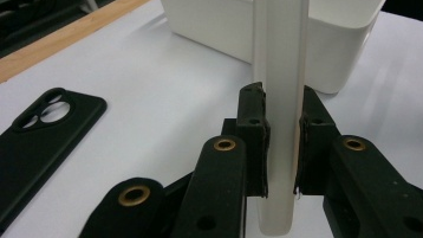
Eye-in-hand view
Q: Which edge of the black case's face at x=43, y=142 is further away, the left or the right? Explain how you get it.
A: Normal (right, down, forward): x=-0.11, y=-0.60, z=-0.79
Result: Left
